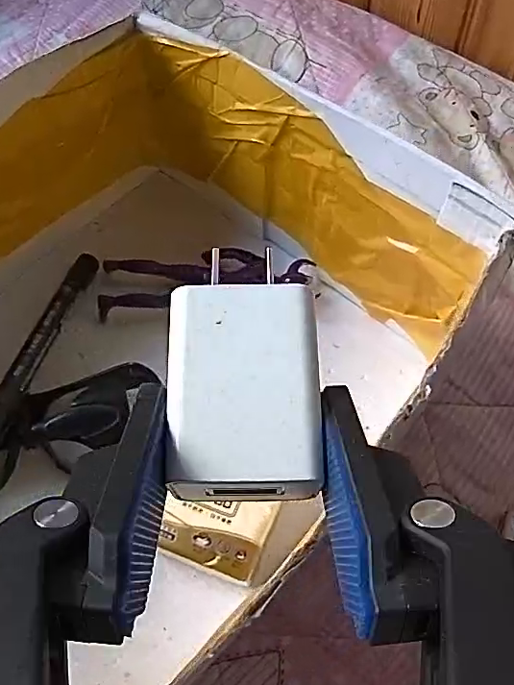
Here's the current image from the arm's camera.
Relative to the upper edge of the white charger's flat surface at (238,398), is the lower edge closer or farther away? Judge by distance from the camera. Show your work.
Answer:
Normal (right, down, forward): [0.00, -0.34, -0.94]
Result: closer
